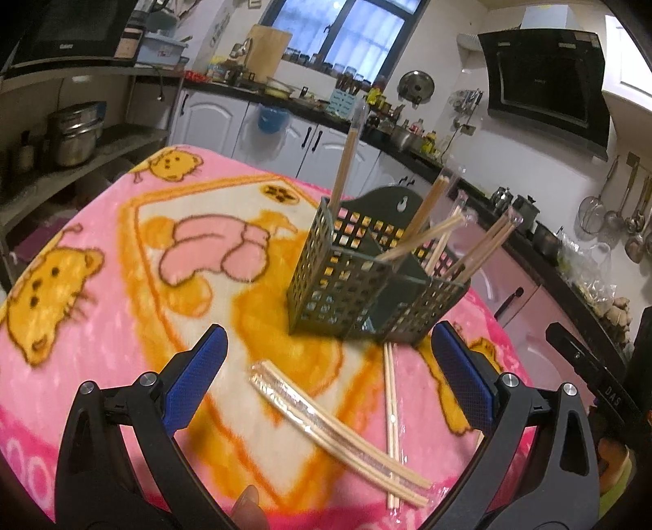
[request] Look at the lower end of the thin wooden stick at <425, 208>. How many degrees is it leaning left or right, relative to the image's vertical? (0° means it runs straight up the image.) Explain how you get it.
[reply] Ends: lower <405, 240>; upper <444, 176>
Result: Left by 31°
